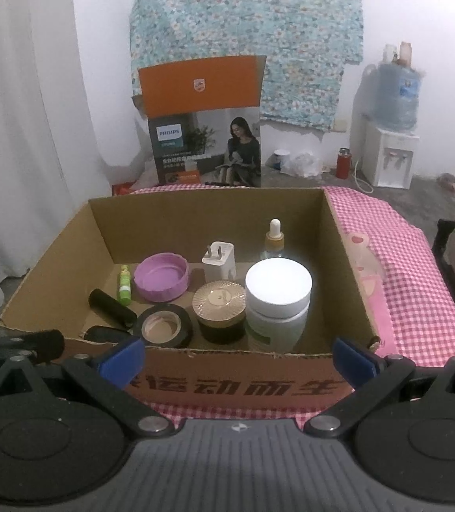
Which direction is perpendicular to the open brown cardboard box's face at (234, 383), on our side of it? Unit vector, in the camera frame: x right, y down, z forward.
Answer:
x=-0.09, y=0.66, z=-0.74
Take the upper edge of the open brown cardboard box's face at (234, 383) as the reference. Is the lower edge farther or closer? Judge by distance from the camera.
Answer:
farther
